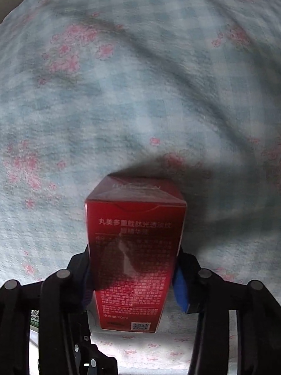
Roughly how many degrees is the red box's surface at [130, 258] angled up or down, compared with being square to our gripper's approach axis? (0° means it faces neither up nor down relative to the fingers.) 4 deg down
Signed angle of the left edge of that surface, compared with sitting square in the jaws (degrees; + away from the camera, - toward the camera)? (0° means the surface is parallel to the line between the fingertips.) 4
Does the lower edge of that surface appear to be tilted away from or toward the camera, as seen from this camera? away from the camera
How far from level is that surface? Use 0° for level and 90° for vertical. 6 deg
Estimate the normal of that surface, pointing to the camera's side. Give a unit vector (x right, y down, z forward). x=-0.02, y=0.29, z=-0.96
